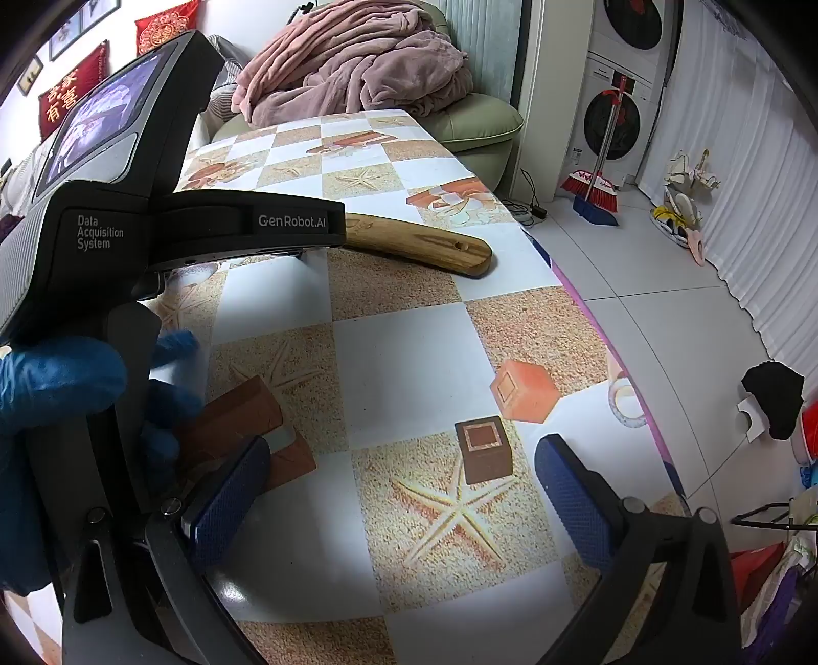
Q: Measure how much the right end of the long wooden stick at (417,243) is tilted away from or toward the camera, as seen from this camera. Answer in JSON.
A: {"direction": "toward", "degrees": 15}
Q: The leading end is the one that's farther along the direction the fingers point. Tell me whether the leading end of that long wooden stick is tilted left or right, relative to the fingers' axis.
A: left
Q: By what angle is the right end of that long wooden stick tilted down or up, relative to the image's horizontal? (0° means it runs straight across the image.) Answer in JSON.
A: {"direction": "down", "degrees": 14}
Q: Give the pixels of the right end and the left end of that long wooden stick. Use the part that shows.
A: (490,263) and (343,227)
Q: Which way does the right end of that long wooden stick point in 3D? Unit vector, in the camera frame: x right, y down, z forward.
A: x=0.94, y=0.30, z=-0.19
